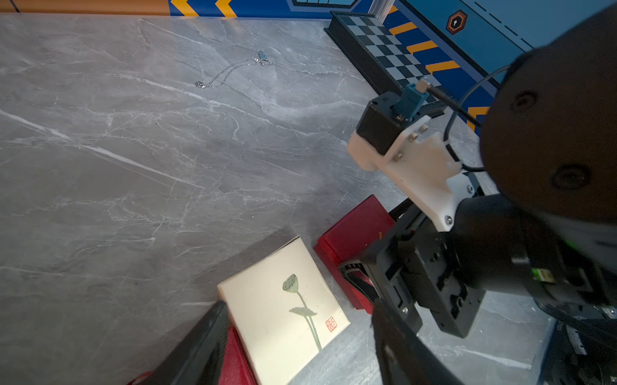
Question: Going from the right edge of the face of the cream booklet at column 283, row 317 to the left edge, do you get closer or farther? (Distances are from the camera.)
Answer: Closer

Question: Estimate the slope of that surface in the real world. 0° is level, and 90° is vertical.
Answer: 1 deg

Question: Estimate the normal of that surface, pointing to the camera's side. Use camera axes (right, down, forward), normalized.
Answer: x=0.33, y=-0.49, z=-0.81

